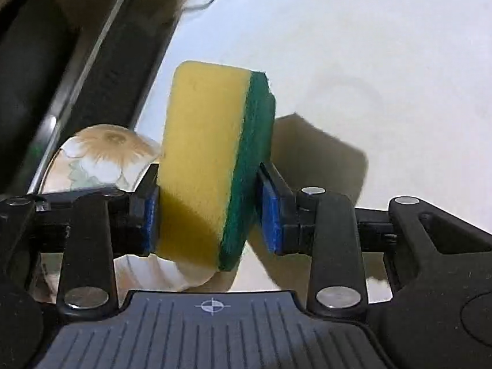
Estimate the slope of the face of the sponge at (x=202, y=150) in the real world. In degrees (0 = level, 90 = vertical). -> 54 deg
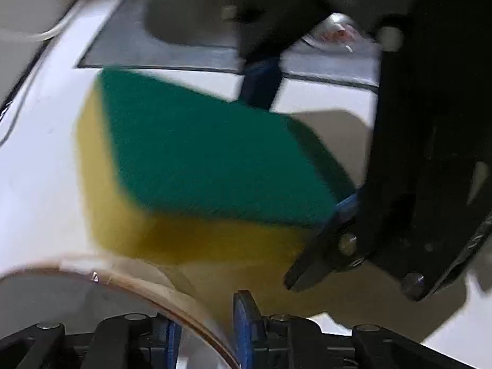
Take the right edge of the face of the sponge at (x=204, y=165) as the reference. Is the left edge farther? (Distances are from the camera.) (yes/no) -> No
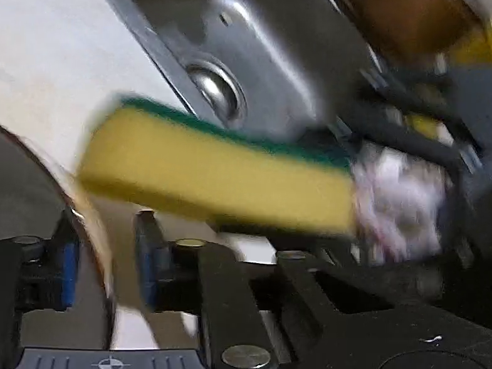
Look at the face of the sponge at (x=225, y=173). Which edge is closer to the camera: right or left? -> The left edge
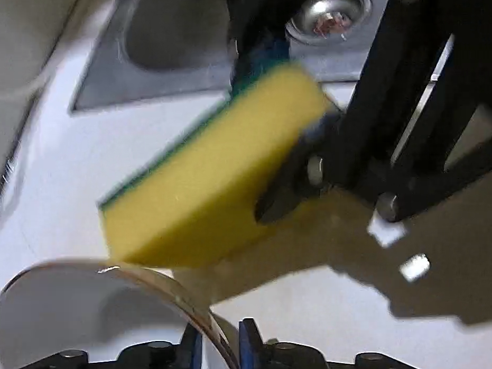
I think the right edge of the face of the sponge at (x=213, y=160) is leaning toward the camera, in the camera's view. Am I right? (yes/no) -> Yes
